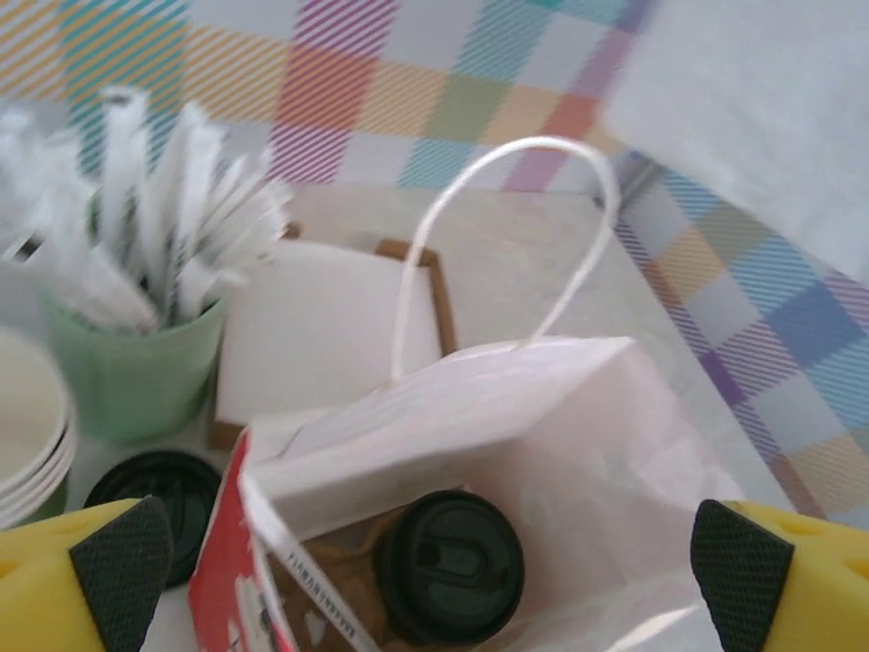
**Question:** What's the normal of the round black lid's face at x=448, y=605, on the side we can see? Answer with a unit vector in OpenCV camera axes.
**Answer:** (0.42, -0.52, -0.75)

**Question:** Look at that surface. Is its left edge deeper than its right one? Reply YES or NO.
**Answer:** NO

